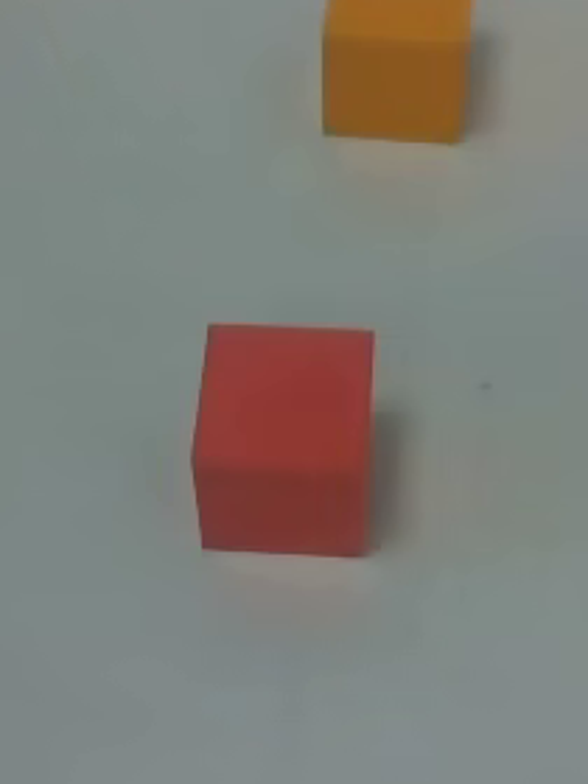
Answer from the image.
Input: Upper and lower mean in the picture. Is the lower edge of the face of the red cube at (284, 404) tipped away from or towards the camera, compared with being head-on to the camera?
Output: towards the camera
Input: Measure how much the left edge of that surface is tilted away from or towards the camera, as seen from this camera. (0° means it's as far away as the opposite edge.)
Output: away from the camera by 1°
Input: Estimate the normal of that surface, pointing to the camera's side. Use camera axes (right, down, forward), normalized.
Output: x=0.00, y=-0.56, z=-0.83
